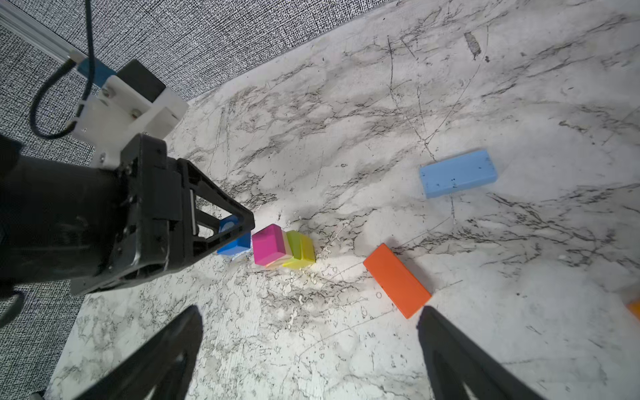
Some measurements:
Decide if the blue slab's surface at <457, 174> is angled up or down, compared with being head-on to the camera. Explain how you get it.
Normal (right, down, forward): (-0.45, -0.35, -0.82)
Result: Up
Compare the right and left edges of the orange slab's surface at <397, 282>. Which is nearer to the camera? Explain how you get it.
Normal (right, down, forward): (-0.47, -0.34, -0.82)
Result: The right edge
